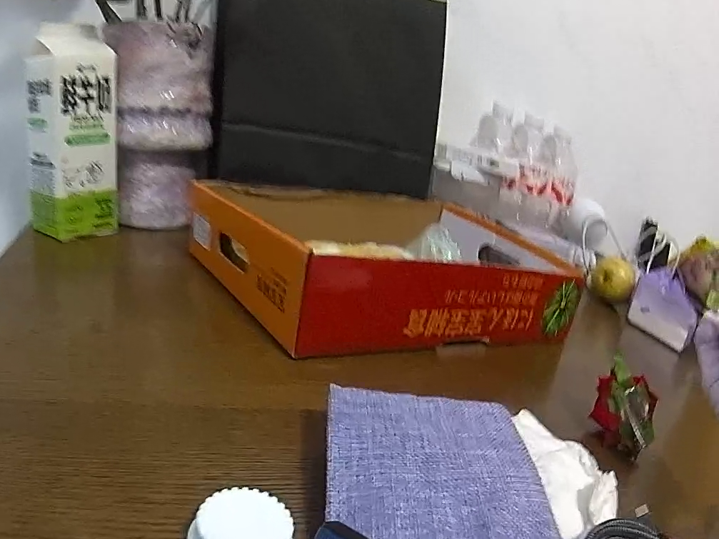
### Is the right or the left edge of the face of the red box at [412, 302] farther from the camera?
The right edge

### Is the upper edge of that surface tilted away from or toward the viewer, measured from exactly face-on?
Toward the viewer

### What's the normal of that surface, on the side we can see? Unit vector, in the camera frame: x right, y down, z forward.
(0.53, 0.40, -0.75)

